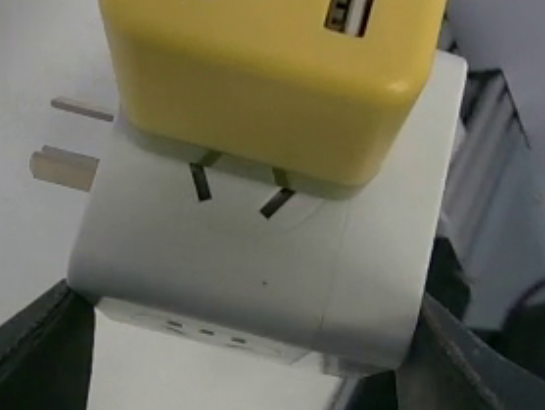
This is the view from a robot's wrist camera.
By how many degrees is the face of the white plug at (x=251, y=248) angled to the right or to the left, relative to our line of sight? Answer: Right by 1 degree.
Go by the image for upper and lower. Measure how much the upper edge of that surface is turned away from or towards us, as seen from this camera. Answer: Away by 4 degrees.
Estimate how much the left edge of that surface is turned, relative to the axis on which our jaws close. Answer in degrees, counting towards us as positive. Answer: 3
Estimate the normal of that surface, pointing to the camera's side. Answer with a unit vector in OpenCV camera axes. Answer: (0.04, -0.13, -0.99)
